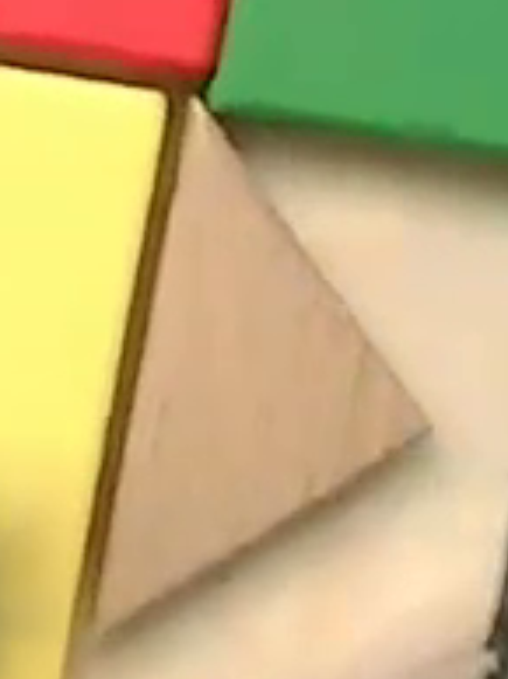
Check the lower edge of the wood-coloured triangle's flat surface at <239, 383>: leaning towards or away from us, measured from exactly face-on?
away from us
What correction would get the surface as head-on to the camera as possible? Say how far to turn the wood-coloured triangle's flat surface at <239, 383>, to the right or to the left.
turn it 5 degrees to the left
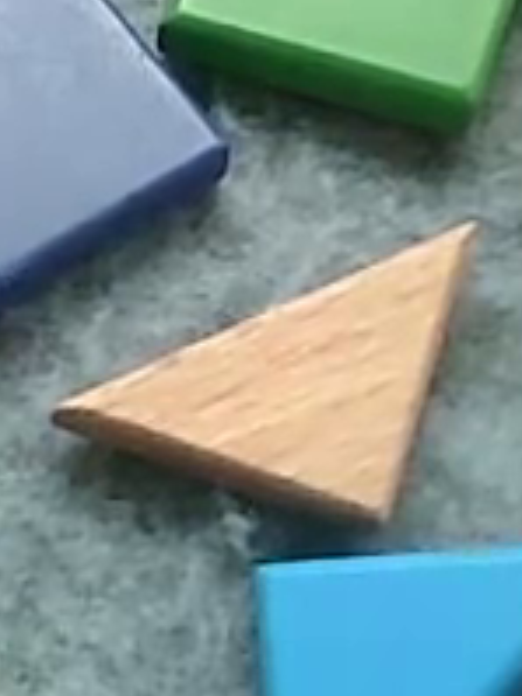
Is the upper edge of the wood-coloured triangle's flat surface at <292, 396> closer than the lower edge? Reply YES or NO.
NO
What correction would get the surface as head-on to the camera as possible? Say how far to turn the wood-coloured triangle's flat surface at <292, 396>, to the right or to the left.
turn it 8 degrees to the left
